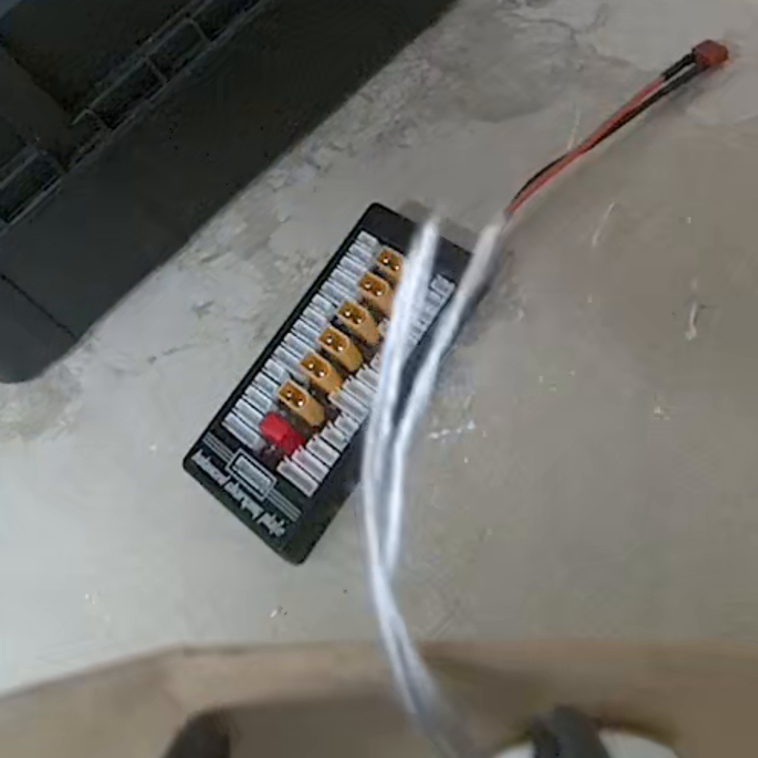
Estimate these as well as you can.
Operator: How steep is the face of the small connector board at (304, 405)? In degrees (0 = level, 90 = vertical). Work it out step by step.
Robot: Normal (right, down, forward): (-0.30, -0.38, -0.87)
Up: (-0.34, -0.41, -0.85)
Result: 3 degrees
